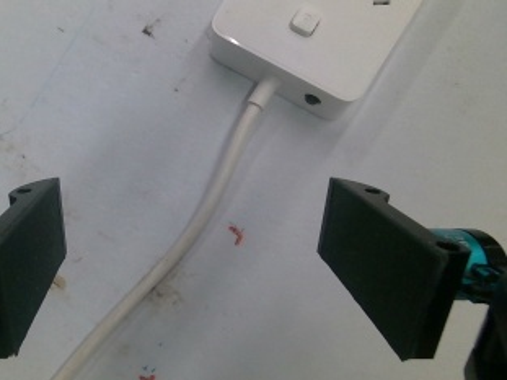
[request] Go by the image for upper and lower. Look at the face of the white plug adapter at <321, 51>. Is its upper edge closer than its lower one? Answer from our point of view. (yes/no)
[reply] no
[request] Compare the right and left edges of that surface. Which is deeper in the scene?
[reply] right
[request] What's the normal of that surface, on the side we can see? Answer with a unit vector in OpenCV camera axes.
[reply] x=0.13, y=-0.12, z=-0.98
